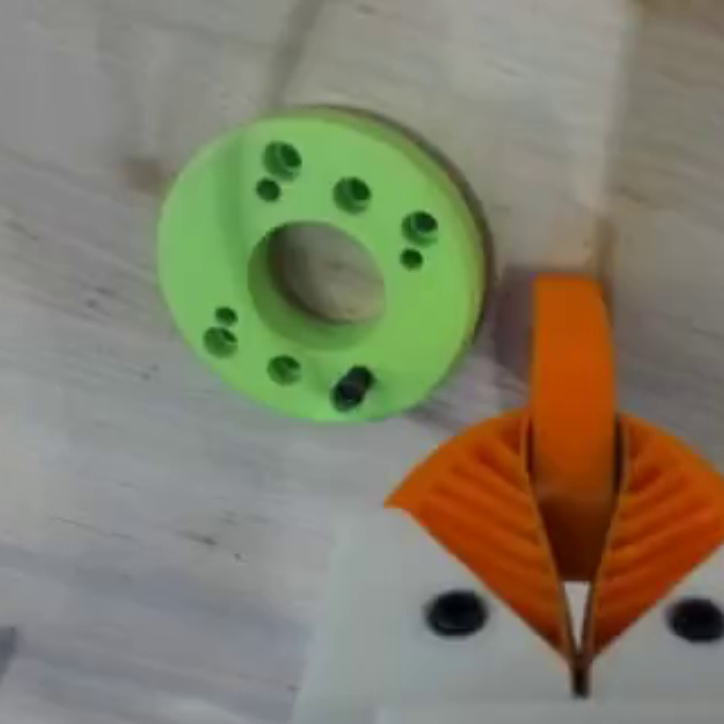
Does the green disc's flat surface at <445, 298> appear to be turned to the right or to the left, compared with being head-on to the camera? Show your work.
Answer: Normal (right, down, forward): (-0.24, 0.43, -0.87)
Result: left
